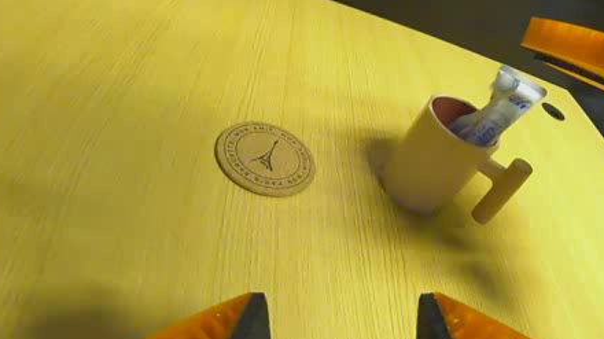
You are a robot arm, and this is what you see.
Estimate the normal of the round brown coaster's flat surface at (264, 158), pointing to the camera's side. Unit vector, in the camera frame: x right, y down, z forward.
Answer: x=0.35, y=-0.61, z=-0.71
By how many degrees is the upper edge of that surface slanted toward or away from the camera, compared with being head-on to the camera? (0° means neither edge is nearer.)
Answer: away from the camera by 41°
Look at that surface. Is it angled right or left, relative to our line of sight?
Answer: right
